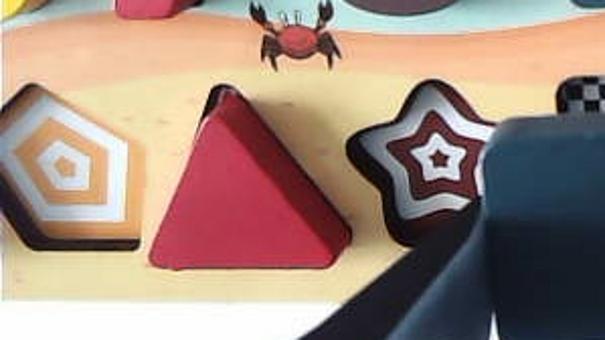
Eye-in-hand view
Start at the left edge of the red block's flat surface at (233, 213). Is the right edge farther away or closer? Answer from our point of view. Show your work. Normal (right, down, forward): x=-0.37, y=0.43, z=-0.82
Result: Closer
